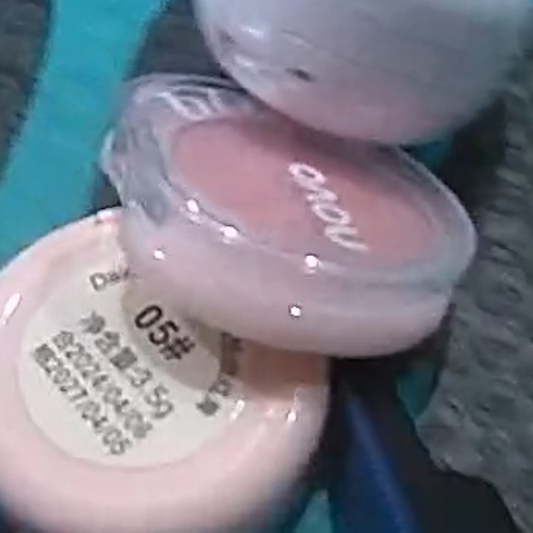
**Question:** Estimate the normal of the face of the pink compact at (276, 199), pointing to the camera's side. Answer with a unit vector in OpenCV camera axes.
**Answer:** (0.31, -0.67, -0.68)

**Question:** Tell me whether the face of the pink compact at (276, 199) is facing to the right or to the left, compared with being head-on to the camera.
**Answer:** right

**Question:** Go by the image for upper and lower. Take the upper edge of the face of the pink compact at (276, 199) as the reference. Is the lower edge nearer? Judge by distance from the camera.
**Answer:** yes

